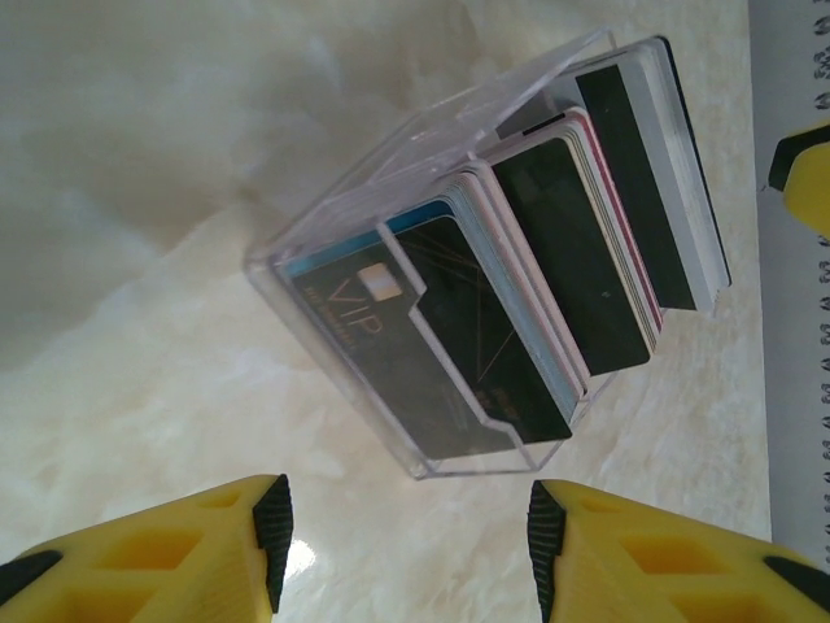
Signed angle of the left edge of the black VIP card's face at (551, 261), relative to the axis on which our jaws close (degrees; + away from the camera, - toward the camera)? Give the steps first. Normal (right, down, forward): [-0.04, 0.54, -0.84]
Line between the fingertips: [1.00, 0.01, 0.01]
Result: 3
